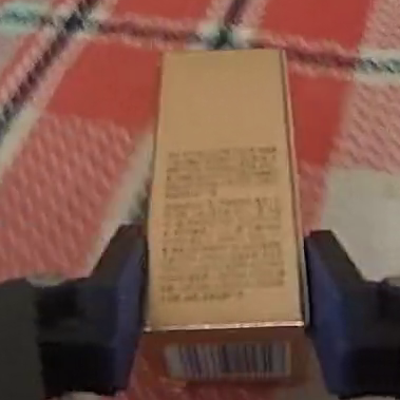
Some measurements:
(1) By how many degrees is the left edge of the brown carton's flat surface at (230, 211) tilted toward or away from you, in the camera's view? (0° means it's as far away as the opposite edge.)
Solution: Away from me by 6°
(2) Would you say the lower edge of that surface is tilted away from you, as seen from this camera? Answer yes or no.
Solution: No
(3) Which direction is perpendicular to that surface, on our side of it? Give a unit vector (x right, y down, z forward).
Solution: x=-0.12, y=-0.57, z=-0.81
